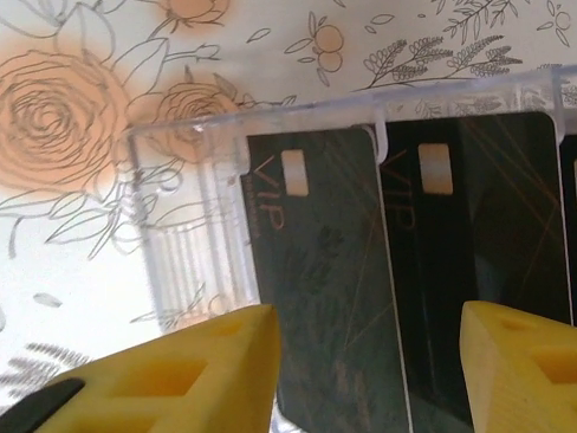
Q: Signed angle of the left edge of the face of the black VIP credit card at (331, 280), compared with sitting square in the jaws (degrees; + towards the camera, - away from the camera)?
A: -34
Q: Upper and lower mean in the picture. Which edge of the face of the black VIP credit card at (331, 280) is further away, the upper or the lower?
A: Lower
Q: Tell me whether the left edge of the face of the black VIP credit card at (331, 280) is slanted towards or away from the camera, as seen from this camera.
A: Away
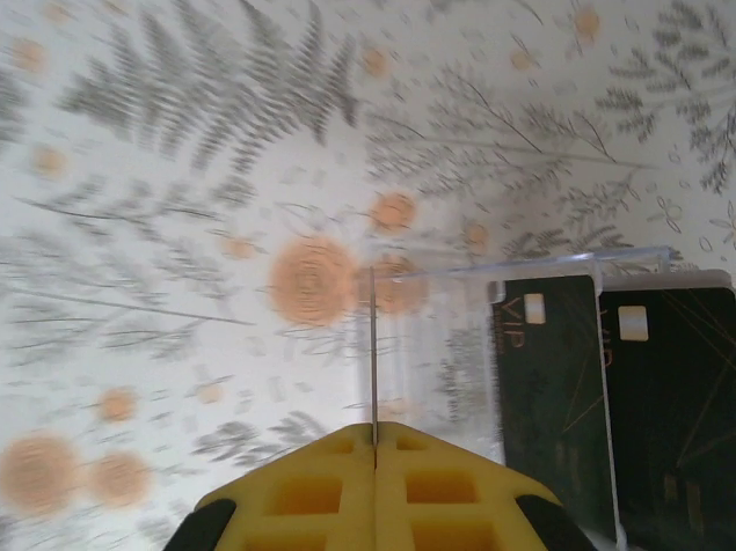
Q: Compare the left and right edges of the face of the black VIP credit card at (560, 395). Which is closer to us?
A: Right
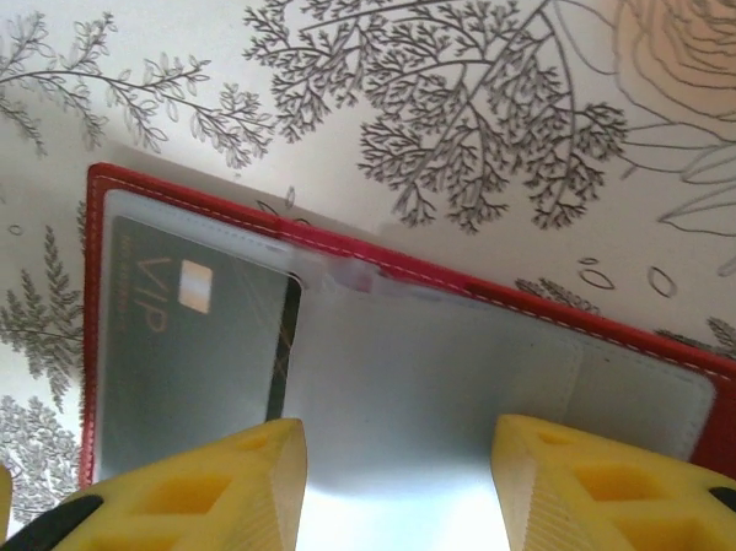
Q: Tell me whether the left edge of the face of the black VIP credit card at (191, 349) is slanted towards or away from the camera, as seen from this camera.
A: Away
